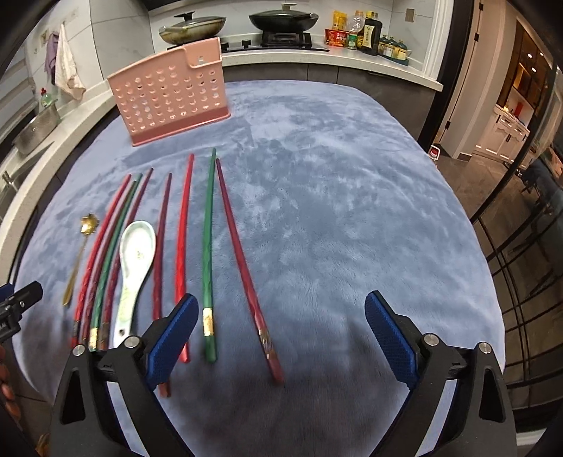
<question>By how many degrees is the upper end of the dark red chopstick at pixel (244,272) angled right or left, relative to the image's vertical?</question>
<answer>16 degrees left</answer>
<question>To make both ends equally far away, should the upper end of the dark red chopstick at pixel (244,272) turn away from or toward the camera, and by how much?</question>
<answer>Turn it 35 degrees toward the camera</answer>
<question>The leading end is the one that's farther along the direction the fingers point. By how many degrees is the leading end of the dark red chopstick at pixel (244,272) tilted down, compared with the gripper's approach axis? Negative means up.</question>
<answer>-42</answer>
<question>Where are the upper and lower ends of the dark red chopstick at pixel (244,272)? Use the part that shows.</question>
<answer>(217,158) and (280,383)</answer>
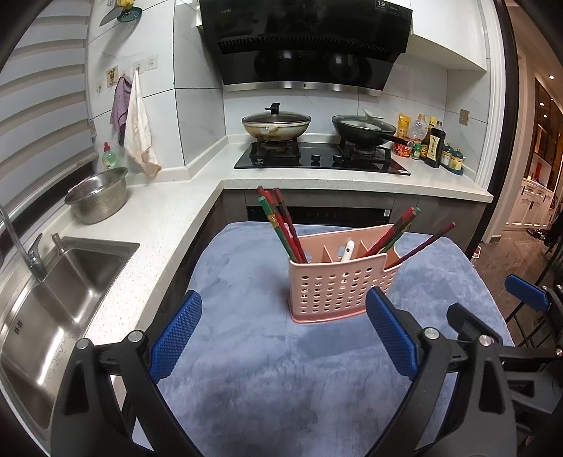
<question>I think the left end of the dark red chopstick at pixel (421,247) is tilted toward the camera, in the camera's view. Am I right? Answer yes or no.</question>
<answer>No</answer>
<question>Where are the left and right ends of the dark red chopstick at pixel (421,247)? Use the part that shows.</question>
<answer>(386,269) and (454,223)</answer>
